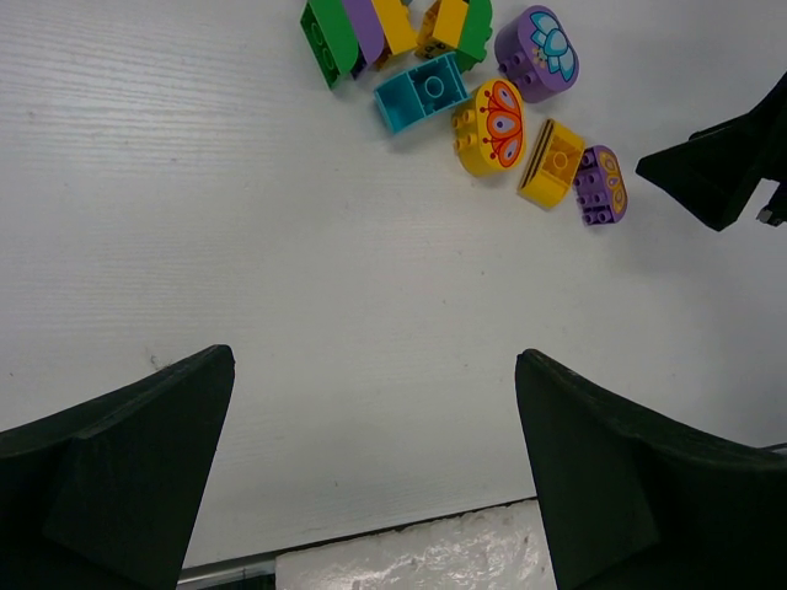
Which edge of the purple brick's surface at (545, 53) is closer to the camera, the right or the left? Left.
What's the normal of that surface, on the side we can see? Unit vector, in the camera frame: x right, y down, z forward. x=0.33, y=0.10, z=-0.94
